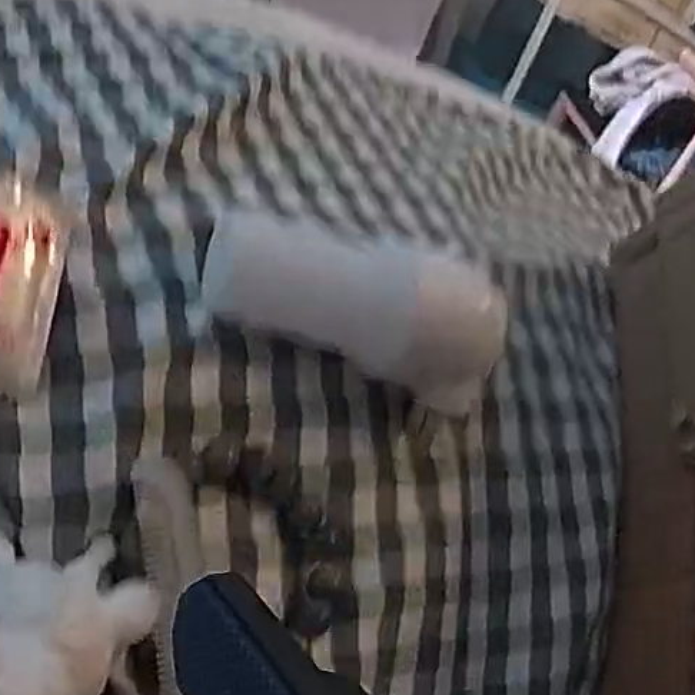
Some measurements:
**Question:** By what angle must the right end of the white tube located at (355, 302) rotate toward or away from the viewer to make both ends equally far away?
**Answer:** Turn it toward the viewer by 17°.

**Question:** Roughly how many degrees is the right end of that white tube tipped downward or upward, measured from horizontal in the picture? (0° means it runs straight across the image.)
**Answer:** Down by 20°.

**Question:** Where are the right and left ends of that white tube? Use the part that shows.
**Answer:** (499, 357) and (208, 251)

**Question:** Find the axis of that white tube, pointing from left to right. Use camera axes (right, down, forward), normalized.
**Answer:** x=0.91, y=0.30, z=0.28

